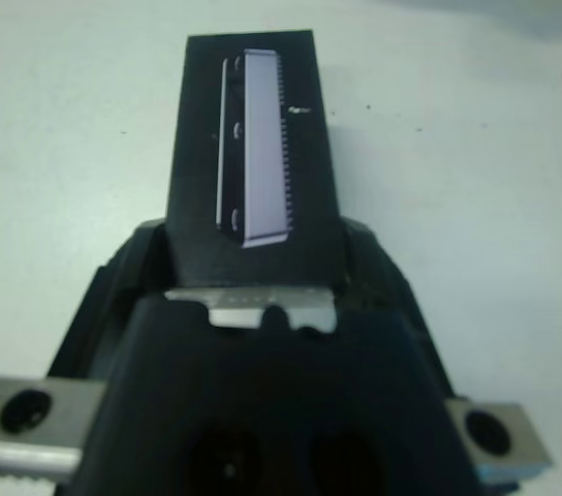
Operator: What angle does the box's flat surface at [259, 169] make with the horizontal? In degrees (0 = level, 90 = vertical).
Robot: 9°
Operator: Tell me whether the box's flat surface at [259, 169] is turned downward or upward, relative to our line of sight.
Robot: up
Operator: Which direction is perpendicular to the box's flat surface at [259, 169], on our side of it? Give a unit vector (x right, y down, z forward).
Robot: x=0.05, y=-0.36, z=-0.93
